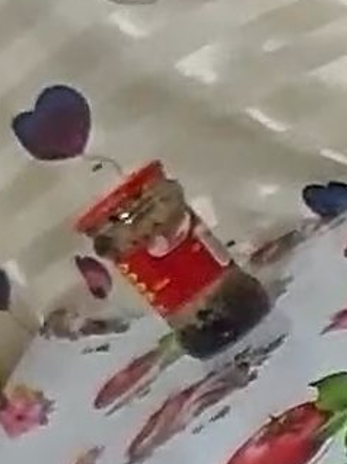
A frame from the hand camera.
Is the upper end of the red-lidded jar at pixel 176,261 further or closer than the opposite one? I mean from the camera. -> closer
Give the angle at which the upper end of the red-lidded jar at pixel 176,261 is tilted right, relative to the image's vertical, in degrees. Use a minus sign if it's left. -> -40
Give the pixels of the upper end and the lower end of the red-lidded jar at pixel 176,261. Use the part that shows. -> 113,186 and 240,339
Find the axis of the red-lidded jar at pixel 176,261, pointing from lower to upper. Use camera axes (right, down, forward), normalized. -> [-0.62, -0.78, -0.12]
